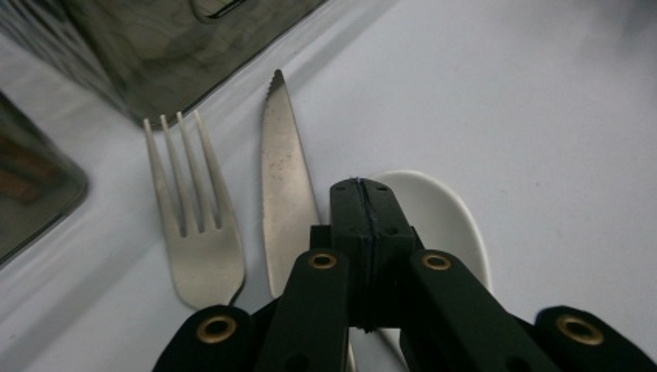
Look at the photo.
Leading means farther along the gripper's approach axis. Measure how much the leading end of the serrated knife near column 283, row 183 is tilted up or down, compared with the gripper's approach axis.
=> up by 45°
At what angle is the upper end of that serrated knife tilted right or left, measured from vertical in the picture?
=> left by 3°
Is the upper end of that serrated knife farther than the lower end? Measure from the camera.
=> yes
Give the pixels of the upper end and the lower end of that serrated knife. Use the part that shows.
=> column 276, row 70 and column 289, row 295
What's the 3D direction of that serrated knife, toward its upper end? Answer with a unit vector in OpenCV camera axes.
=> [-0.11, -0.88, 0.46]
